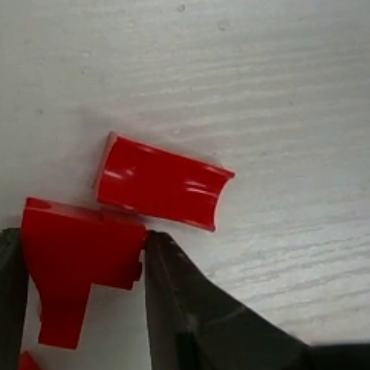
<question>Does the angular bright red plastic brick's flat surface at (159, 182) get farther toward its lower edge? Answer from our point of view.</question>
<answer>yes</answer>
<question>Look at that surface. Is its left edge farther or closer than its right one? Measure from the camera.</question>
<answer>closer</answer>
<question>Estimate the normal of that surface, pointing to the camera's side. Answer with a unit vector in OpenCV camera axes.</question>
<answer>(0.30, 0.19, -0.93)</answer>
